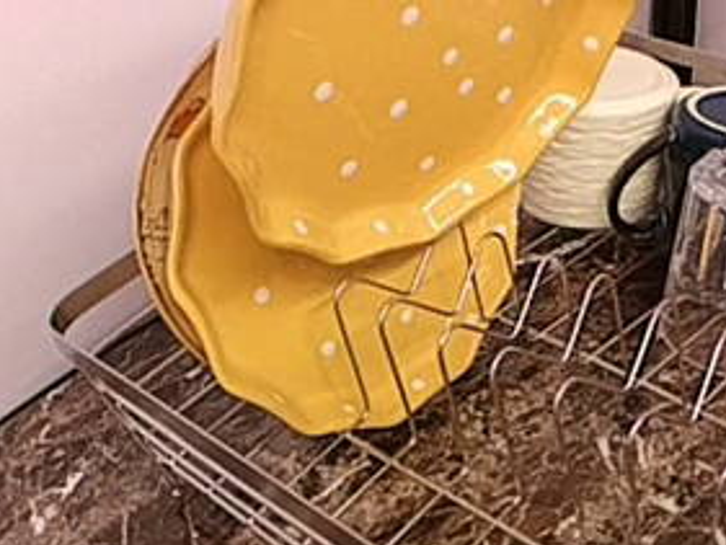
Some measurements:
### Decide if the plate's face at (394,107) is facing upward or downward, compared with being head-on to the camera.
down

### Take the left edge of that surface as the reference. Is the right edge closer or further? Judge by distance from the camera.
further

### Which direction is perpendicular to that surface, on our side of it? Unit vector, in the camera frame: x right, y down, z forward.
x=0.62, y=0.56, z=-0.55

